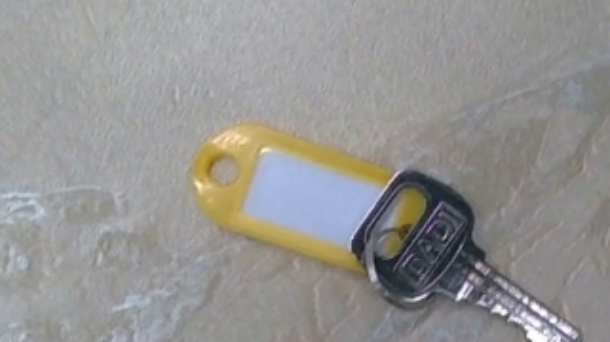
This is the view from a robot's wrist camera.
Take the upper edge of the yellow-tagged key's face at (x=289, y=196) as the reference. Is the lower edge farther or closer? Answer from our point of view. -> Closer
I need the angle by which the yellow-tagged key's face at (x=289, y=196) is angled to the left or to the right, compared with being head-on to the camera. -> 5 degrees left
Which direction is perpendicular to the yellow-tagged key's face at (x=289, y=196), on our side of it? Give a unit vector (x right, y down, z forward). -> (-0.07, -0.19, -0.98)
